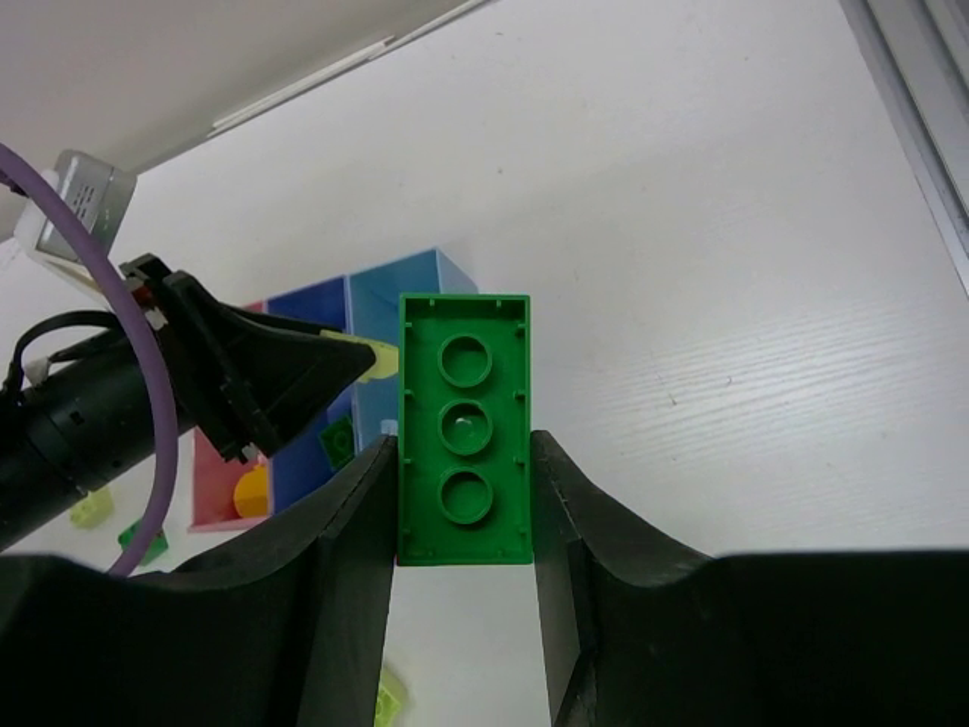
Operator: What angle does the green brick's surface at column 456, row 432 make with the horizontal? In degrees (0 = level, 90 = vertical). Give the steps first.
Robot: Normal (right, down, forward): (0.06, -0.20, -0.98)
Up: (-0.38, -0.22, -0.90)
Result: 26°.
